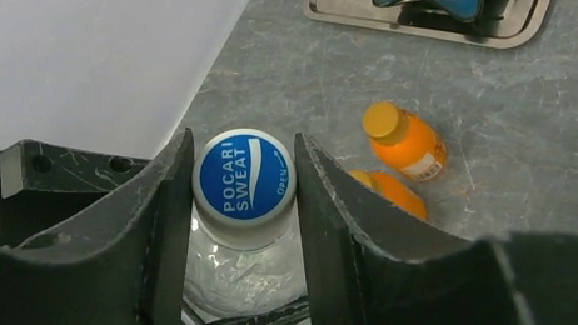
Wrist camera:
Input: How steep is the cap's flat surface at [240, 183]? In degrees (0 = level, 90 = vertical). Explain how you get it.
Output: Normal (right, down, forward): x=0.03, y=-0.30, z=-0.95
Up: x=-0.54, y=-0.30, z=-0.79
Result: 34 degrees.
